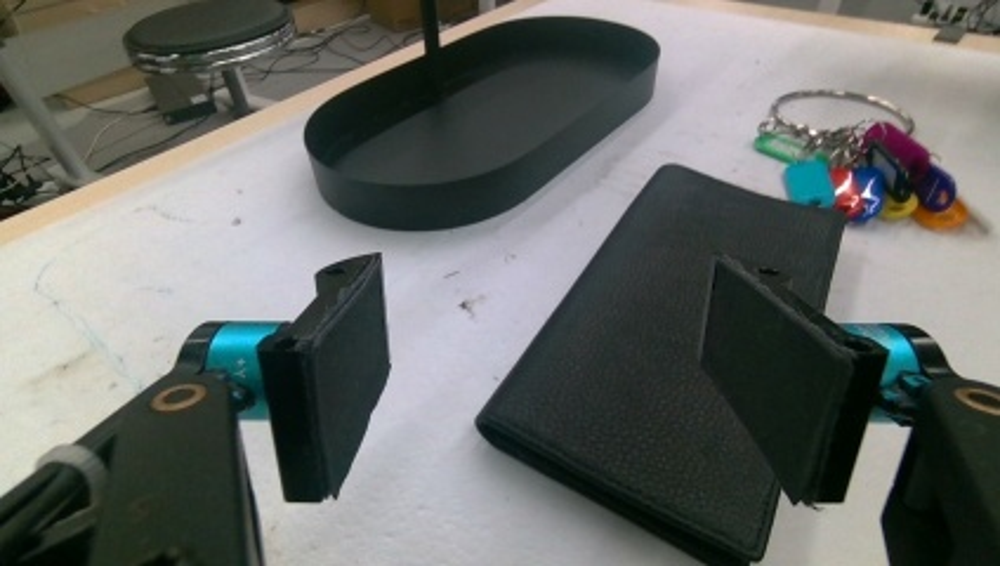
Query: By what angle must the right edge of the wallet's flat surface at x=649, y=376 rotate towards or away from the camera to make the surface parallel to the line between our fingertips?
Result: Turn it 2 deg away from the camera.
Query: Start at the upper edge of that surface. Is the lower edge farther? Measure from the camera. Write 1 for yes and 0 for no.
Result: 0
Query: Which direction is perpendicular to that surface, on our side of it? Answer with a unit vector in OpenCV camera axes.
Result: x=-0.03, y=-0.71, z=-0.71
